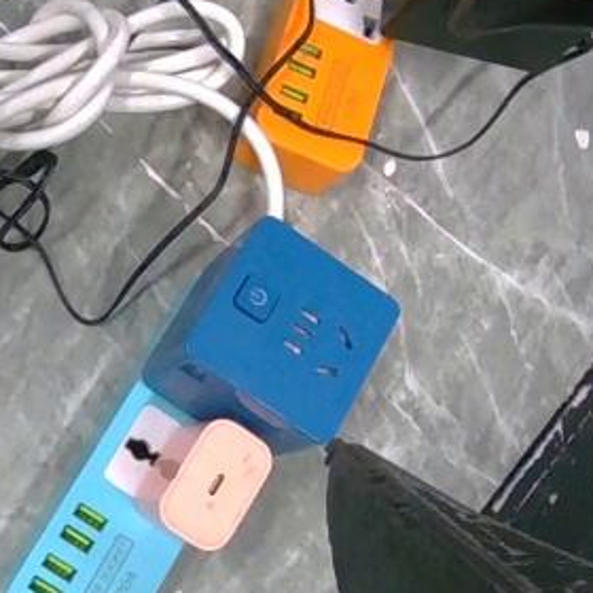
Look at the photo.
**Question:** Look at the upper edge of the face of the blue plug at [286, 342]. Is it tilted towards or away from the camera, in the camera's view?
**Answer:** Away

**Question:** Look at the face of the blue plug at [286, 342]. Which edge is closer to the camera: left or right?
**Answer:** The left edge

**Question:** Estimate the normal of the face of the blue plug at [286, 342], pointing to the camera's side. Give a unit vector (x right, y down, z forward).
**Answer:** [0.39, -0.24, -0.89]

